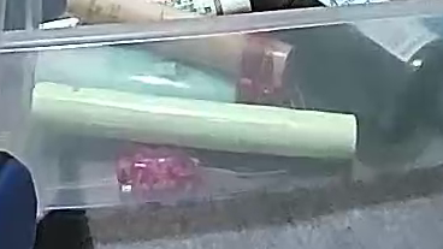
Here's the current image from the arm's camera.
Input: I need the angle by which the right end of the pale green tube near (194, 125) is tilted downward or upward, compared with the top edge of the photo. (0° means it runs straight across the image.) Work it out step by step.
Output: Ends: right (358, 141); left (31, 102)
Result: 7 degrees downward.
